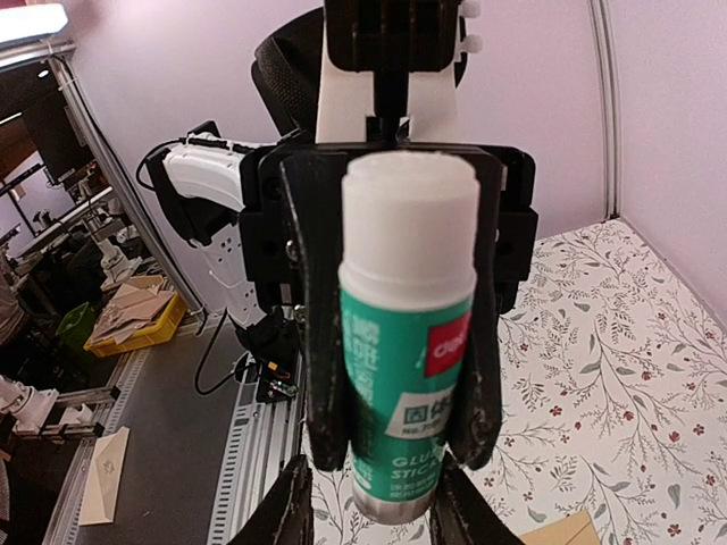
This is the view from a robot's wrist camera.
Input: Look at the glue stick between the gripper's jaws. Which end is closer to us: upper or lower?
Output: Upper
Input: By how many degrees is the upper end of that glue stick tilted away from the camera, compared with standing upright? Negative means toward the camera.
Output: 8
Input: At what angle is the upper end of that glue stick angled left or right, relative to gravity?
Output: 19° right
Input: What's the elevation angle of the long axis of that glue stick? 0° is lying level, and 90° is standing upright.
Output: 70°
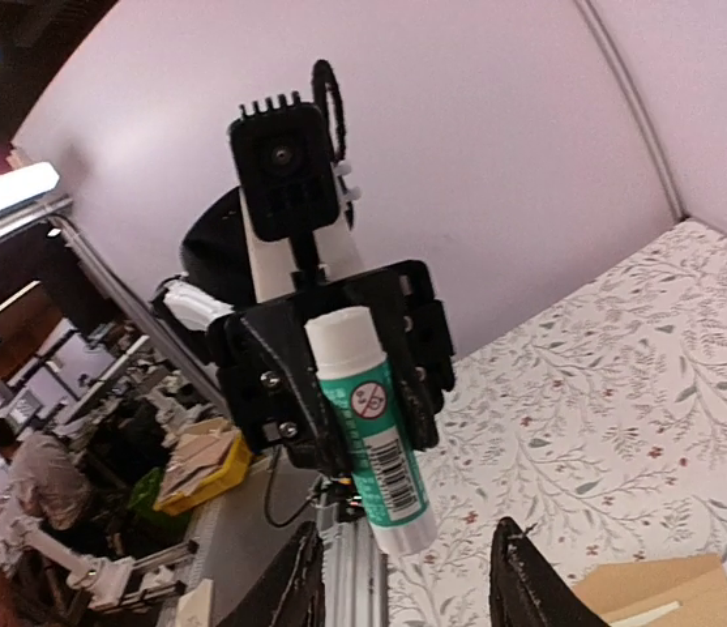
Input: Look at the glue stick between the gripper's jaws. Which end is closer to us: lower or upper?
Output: Upper
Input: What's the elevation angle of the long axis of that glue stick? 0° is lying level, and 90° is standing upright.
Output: 65°
